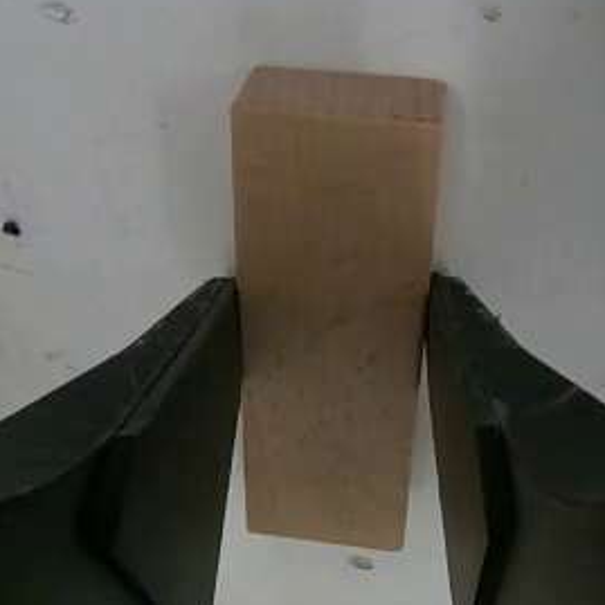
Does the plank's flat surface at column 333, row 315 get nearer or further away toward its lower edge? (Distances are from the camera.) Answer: further away
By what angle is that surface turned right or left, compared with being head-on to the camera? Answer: 9 deg left
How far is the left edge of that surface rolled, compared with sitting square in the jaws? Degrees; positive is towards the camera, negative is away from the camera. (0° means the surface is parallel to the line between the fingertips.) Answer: -6
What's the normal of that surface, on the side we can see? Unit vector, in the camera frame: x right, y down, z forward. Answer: [-0.16, 0.57, -0.81]
